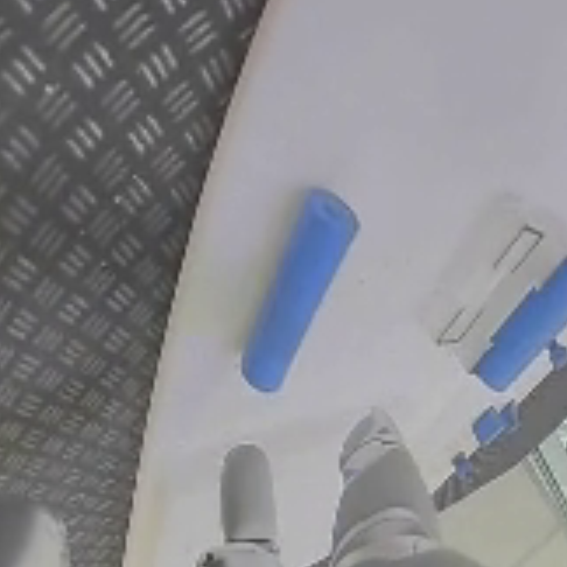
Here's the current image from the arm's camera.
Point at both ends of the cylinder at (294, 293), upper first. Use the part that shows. (339, 198) and (252, 387)
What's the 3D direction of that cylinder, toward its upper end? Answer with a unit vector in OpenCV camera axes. x=0.37, y=-0.70, z=-0.61
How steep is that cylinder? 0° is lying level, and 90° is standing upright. 4 deg
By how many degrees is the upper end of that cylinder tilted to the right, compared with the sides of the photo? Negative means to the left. 25
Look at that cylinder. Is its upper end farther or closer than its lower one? closer
